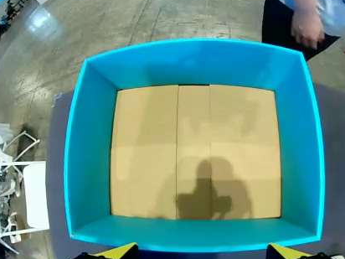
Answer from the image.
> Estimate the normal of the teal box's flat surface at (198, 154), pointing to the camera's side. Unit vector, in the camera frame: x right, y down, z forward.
[-0.16, -0.28, -0.95]
